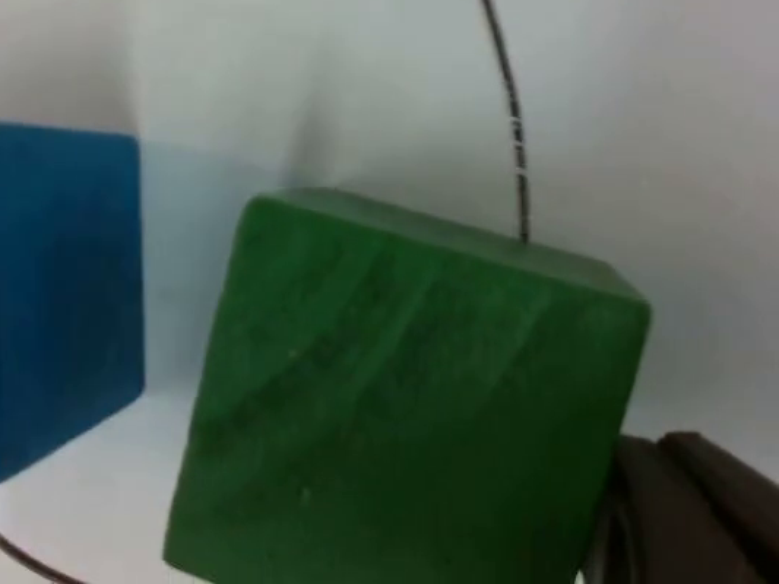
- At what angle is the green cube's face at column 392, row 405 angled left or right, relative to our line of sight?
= Left by 5 degrees.
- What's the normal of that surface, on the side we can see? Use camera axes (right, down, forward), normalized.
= [-0.09, 0.04, -1.00]
